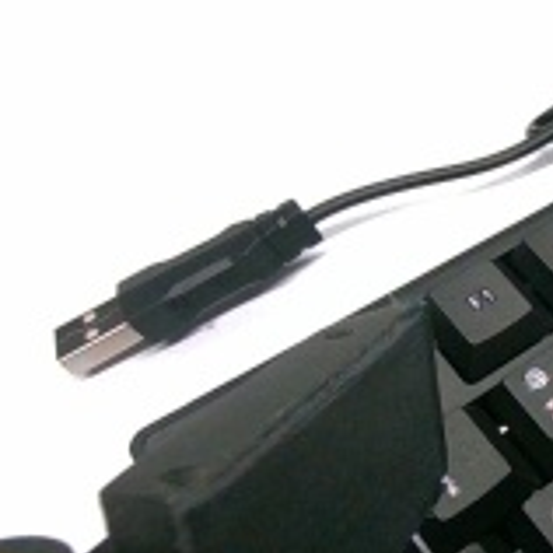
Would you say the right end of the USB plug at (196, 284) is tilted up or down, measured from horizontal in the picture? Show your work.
Ends: right (312, 220); left (58, 359)
Result: up

